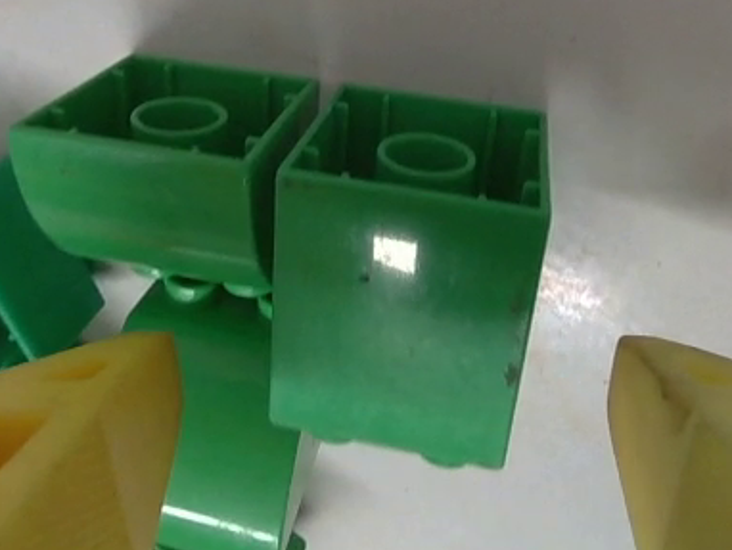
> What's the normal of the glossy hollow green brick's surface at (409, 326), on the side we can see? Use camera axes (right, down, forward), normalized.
[-0.21, 0.53, -0.82]
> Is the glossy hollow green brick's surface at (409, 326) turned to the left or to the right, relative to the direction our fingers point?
to the left
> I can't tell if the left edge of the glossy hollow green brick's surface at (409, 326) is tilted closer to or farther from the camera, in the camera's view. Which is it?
farther from the camera
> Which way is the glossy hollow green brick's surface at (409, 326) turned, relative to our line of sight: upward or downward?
downward
